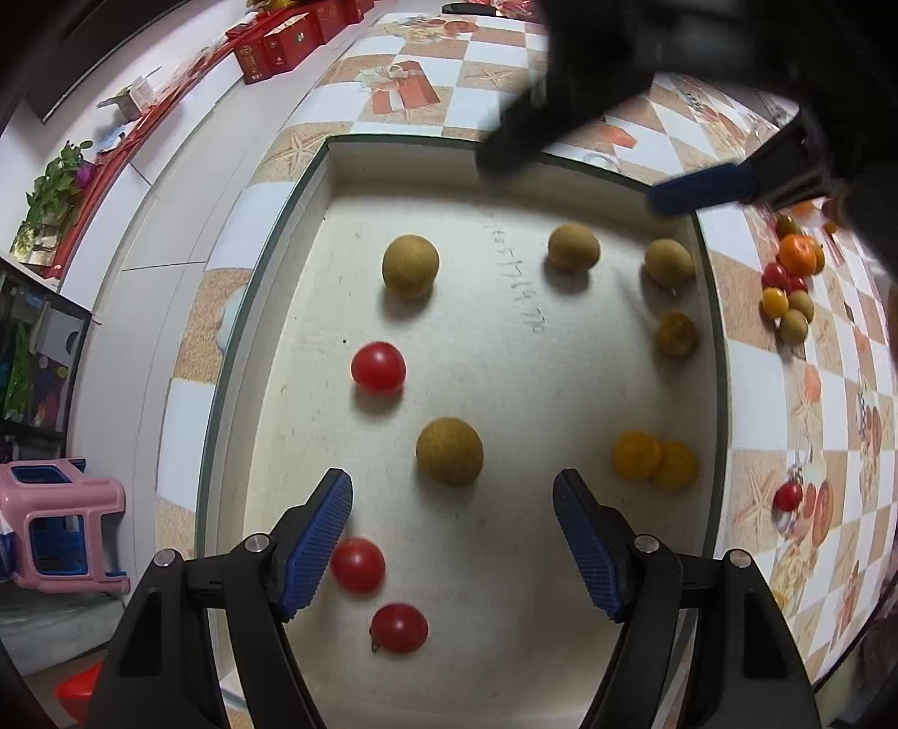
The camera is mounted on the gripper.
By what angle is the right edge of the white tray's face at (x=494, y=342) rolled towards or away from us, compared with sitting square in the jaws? 0 degrees
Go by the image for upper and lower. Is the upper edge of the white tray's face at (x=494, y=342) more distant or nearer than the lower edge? More distant
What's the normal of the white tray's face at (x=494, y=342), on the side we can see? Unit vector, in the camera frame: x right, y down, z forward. x=0.01, y=-0.27, z=-0.96
